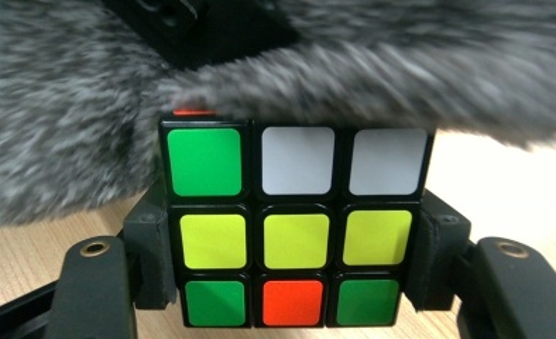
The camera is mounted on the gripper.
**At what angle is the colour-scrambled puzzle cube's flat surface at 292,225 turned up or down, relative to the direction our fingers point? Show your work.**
Normal (right, down, forward): [0.07, 0.31, -0.95]
Fingers: [-0.07, -0.31, 0.95]
Result: 0°

